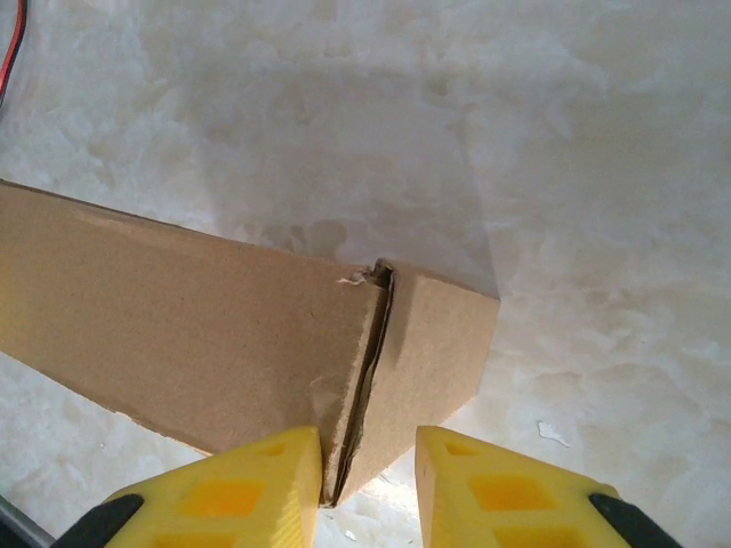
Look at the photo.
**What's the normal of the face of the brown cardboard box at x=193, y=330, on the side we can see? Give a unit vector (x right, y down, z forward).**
(-0.44, -0.03, -0.90)

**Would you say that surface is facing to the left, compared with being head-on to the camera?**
yes

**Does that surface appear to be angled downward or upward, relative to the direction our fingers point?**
upward

